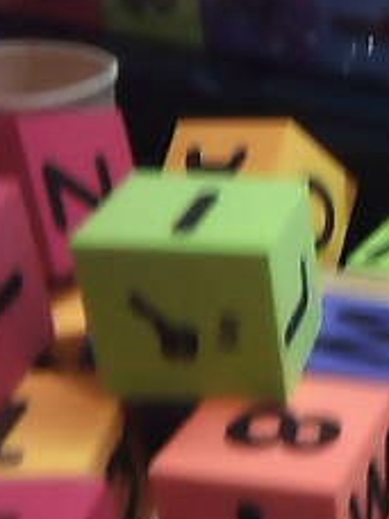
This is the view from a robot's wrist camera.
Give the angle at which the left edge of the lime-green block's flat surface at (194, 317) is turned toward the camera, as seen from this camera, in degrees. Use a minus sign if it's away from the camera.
-22
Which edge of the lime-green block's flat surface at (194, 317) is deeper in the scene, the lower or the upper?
Lower.
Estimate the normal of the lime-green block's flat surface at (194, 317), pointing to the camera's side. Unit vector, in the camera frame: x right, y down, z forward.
x=-0.33, y=0.46, z=-0.82
